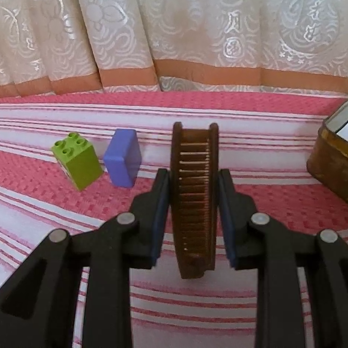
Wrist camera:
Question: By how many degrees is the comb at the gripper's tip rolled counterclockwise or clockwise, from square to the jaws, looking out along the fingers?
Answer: 0°

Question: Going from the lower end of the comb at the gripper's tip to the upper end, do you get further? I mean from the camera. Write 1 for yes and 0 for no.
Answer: 0

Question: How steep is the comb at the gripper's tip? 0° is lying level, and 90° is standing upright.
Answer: 48°

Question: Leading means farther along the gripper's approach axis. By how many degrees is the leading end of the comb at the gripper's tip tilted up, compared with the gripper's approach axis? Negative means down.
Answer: 68

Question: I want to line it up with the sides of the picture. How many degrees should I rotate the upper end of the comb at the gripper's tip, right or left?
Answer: Turn it 1° left

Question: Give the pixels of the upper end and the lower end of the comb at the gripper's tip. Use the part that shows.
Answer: x=195, y=122 and x=193, y=279

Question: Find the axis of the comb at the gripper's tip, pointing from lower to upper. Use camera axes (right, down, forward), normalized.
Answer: [0.01, -0.99, -0.13]

